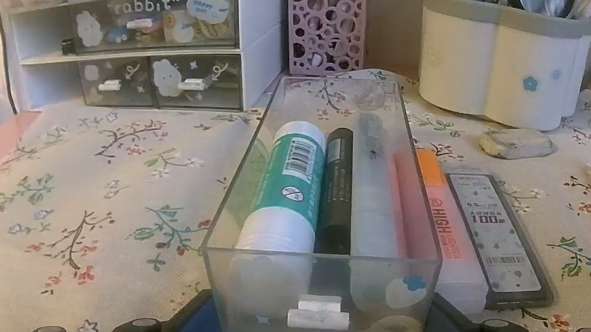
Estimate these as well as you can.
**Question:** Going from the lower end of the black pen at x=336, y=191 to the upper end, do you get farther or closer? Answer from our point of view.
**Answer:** Farther.

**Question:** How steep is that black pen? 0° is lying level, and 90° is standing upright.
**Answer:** 1 degree.

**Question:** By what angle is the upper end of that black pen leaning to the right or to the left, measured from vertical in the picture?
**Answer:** Right by 5 degrees.

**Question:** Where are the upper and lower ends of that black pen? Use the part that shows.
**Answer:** x=341, y=127 and x=331, y=254

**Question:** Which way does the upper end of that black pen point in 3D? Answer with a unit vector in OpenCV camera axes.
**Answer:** (0.12, -0.50, 0.86)

